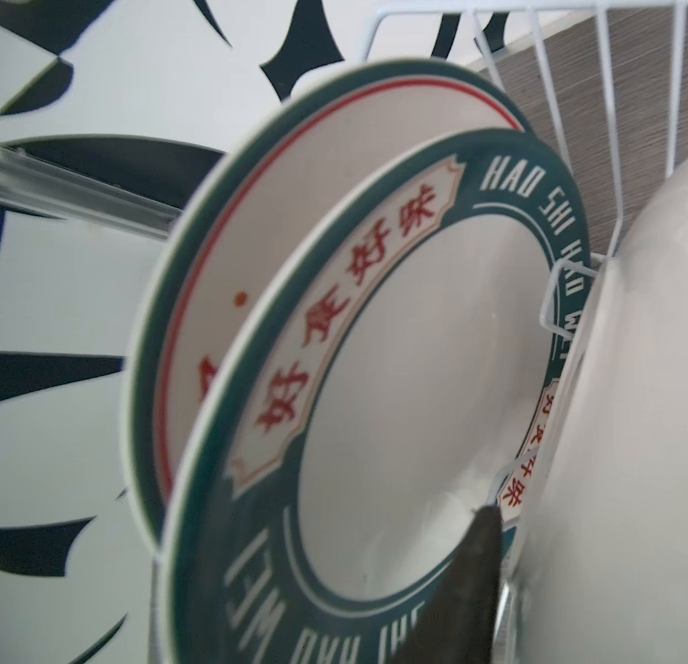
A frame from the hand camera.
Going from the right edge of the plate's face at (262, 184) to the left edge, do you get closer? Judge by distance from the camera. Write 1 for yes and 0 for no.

1

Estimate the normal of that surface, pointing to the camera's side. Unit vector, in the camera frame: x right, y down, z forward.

[0.52, 0.25, -0.82]

